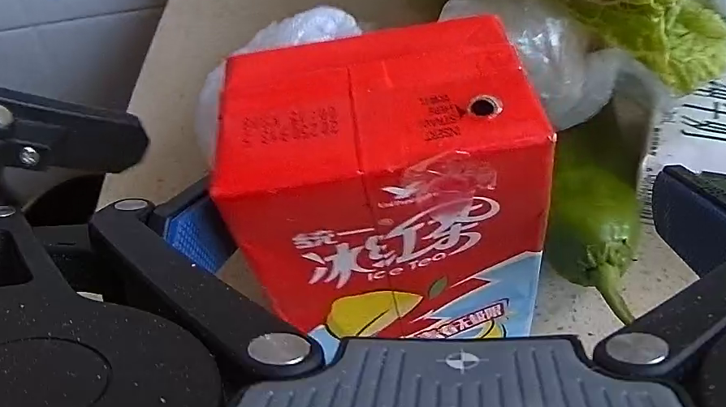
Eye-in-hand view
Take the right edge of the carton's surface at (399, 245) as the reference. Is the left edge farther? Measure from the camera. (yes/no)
no
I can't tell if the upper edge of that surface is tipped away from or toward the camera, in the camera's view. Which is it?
toward
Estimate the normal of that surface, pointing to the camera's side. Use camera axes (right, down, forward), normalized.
(0.13, 0.76, -0.63)
